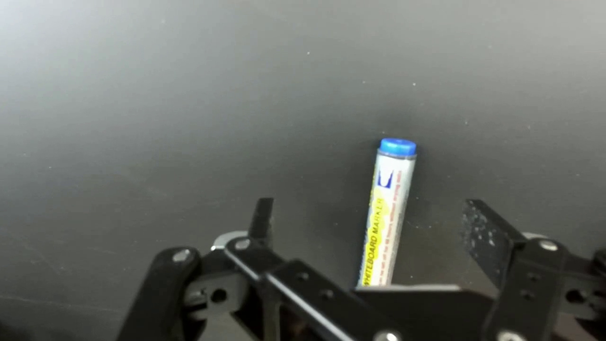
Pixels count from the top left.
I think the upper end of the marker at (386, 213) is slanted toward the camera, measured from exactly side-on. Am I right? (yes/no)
Yes

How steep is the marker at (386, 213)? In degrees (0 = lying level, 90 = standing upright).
1°

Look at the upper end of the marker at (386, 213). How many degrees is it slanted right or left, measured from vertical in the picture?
11° right

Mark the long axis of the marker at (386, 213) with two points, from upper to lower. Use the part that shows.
(400, 139) and (372, 289)

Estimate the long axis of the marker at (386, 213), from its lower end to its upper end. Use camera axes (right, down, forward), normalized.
(0.11, -0.95, -0.28)

